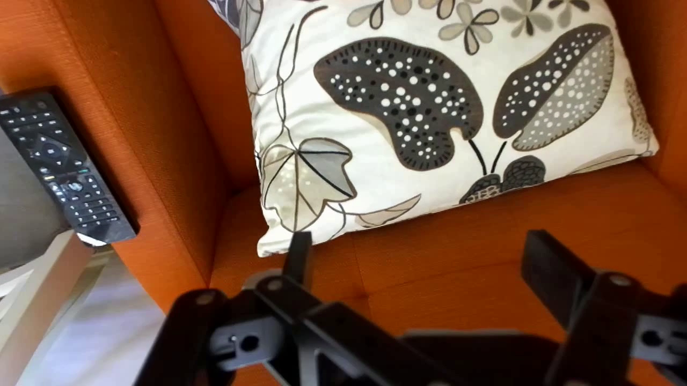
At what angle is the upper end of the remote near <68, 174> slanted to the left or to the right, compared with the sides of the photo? 31 degrees left.
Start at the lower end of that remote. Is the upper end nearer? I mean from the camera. Yep.
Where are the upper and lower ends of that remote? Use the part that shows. <18, 91> and <112, 248>
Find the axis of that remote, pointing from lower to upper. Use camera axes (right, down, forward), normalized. (-0.12, -0.83, -0.55)
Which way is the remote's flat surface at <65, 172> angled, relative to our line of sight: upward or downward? Down.
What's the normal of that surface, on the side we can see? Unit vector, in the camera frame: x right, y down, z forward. (0.12, 0.54, -0.83)
